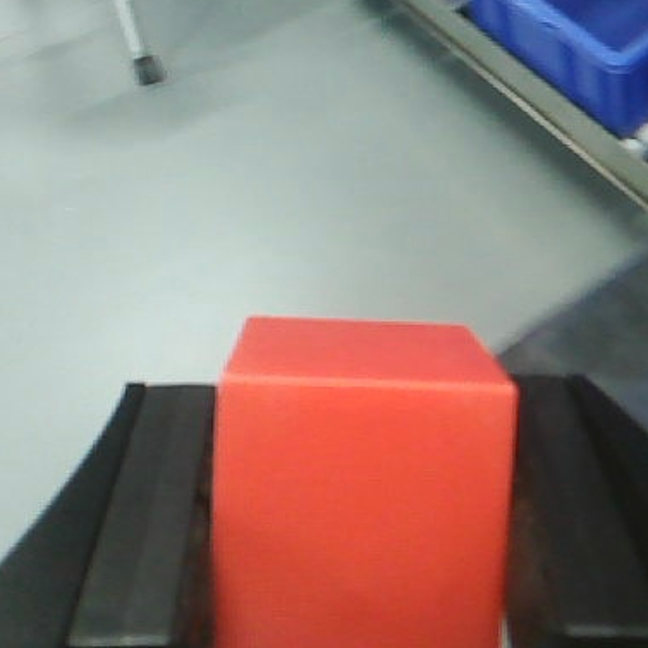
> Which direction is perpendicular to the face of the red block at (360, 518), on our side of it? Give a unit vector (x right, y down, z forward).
(0.07, 0.27, -0.96)
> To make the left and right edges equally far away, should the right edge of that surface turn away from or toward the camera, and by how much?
Turn it 7 degrees toward the camera.
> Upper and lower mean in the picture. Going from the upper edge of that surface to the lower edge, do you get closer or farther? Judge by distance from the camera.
Farther.
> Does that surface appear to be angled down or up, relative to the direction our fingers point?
Up.
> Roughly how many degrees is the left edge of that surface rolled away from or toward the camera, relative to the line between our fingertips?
5 degrees toward.
